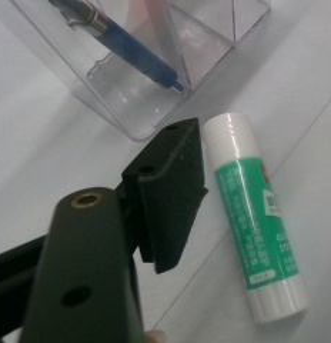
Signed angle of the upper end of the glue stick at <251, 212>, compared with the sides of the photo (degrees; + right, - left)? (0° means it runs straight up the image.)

-17

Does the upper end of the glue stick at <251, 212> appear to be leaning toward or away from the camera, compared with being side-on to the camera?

Away from the camera.

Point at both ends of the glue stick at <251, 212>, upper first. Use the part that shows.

<222, 114> and <283, 317>

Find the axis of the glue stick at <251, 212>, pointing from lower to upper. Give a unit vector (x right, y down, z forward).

[-0.19, -0.91, 0.36]

